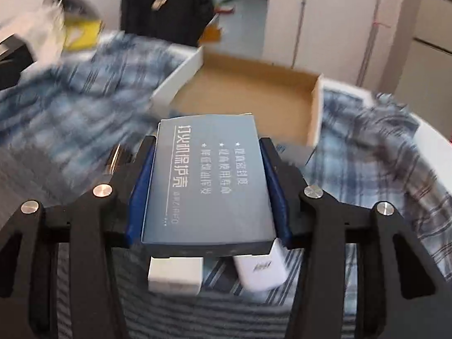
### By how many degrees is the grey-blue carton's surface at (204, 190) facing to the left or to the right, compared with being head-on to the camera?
4 deg to the left

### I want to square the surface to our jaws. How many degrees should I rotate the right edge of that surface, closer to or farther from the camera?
Turn it 4 deg farther from the camera

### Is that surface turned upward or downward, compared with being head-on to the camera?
Upward

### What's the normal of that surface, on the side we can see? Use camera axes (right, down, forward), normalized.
x=0.00, y=-0.55, z=-0.84

